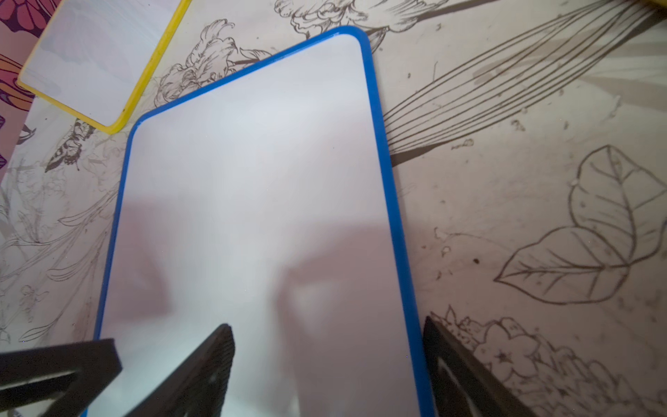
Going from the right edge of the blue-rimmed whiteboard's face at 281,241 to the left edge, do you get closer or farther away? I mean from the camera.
farther away

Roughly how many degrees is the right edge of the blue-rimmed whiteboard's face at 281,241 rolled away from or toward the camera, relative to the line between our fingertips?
toward by 20°

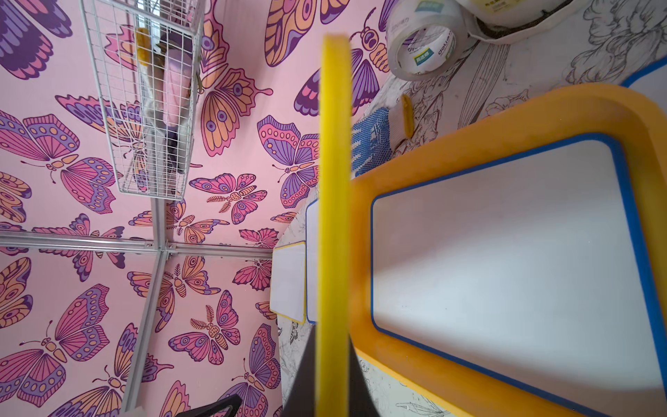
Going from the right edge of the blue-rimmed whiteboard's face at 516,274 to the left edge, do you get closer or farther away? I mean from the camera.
farther away

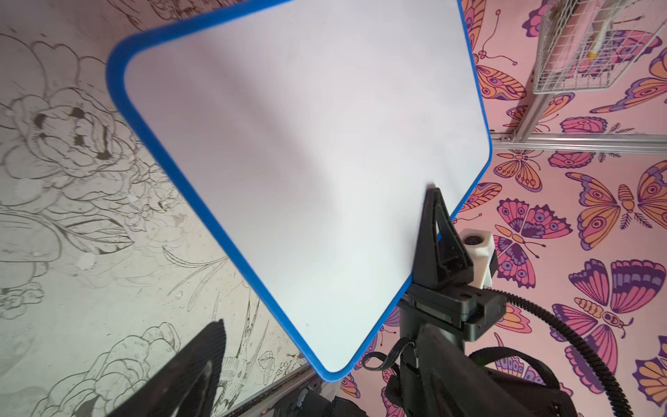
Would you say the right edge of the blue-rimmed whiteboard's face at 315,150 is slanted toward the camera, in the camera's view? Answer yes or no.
no

